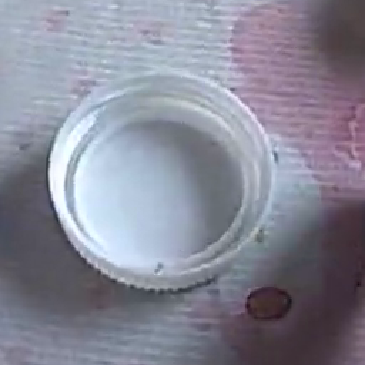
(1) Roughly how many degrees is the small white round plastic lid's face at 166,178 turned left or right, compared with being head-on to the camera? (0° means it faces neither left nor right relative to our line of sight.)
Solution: right by 2 degrees
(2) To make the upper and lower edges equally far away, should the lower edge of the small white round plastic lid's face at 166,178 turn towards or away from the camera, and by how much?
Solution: turn it away from the camera by 20 degrees
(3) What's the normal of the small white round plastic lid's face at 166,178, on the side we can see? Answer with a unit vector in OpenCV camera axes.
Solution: [0.05, -0.34, -0.94]
